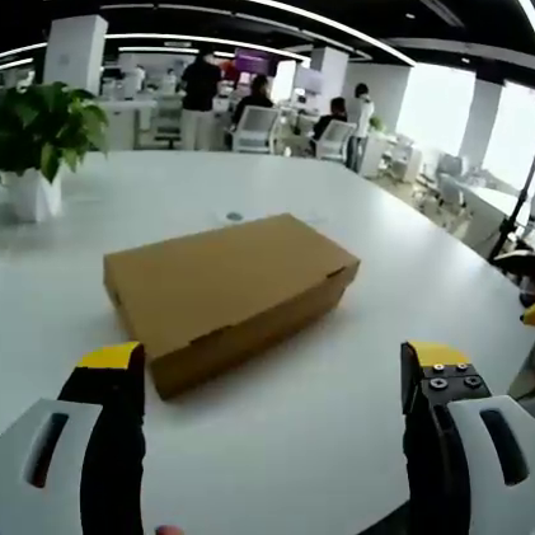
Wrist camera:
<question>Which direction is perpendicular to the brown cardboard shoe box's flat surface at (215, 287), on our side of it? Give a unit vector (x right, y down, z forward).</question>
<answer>(0.16, -0.78, -0.60)</answer>
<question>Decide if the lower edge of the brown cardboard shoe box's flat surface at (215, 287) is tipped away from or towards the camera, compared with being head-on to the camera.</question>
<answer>towards</answer>
